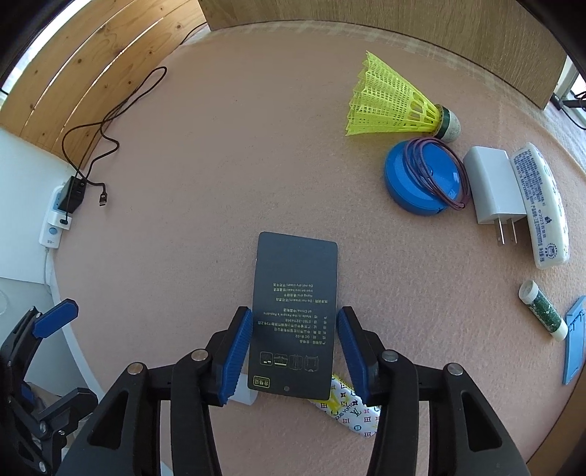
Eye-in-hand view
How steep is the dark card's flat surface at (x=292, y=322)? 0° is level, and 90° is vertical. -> 7°.
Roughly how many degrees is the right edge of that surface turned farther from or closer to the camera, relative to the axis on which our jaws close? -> Closer by 11°.
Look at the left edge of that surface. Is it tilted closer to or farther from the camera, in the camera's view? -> Farther.
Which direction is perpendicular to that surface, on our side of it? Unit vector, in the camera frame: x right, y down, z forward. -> (-0.19, -0.32, -0.93)
